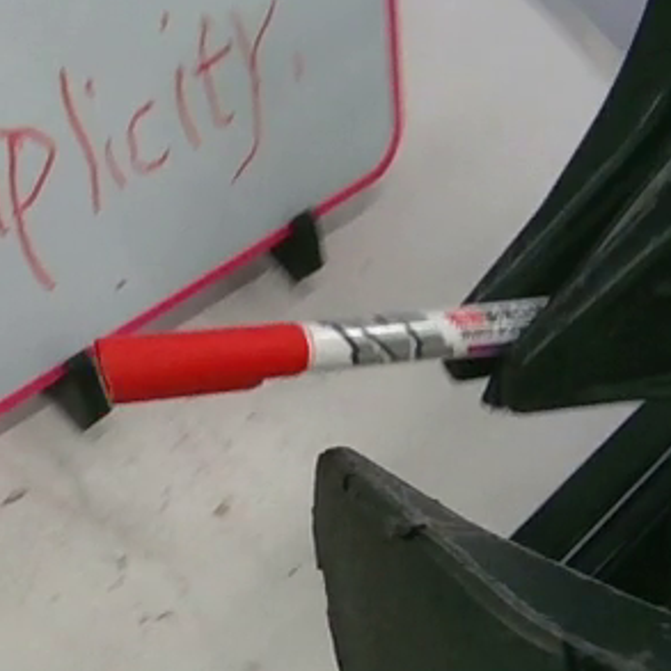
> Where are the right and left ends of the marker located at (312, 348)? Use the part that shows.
(548, 320) and (96, 374)
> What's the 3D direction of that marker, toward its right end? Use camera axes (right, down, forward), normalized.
[0.85, -0.10, 0.51]
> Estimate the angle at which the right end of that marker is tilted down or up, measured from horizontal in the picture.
Up by 7°
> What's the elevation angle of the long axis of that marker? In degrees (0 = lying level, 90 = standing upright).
3°
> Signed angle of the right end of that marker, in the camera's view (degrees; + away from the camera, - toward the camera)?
31
